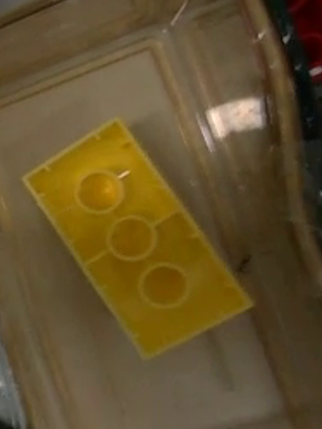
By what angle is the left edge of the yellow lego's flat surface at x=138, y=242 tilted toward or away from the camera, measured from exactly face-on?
4 degrees toward the camera
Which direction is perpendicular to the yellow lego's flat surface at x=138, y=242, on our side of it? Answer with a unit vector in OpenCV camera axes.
[0.10, -0.01, -0.99]
